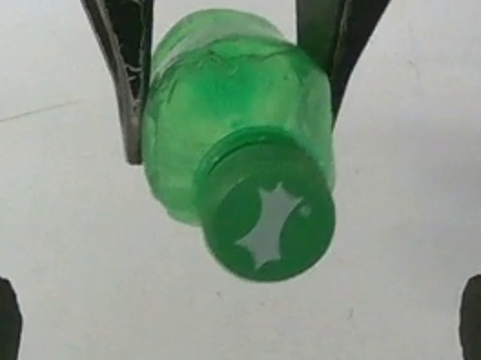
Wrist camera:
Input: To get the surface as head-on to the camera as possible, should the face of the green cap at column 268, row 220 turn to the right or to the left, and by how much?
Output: Turn it 7 degrees left
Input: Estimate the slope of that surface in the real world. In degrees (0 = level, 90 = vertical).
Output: 41 degrees
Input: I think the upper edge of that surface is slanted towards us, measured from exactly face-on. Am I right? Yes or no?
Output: Yes
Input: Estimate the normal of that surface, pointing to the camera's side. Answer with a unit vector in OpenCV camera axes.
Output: (0.08, 0.34, -0.94)
